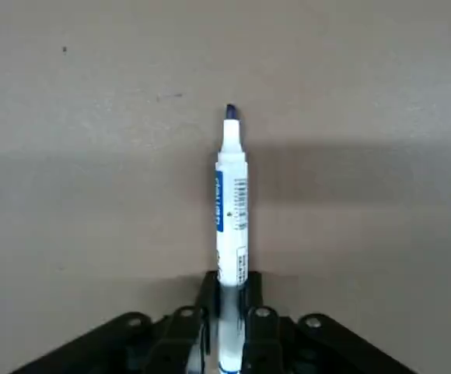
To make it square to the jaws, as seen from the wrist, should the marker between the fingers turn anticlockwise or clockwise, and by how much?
turn it 1 degree anticlockwise
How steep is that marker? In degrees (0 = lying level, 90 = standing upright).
2 degrees
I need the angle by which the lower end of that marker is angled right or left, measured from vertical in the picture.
0 degrees
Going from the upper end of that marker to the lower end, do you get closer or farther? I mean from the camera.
farther
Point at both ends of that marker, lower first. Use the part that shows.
(230, 373) and (232, 104)
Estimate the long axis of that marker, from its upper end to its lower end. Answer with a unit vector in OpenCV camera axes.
(-0.01, 1.00, 0.08)
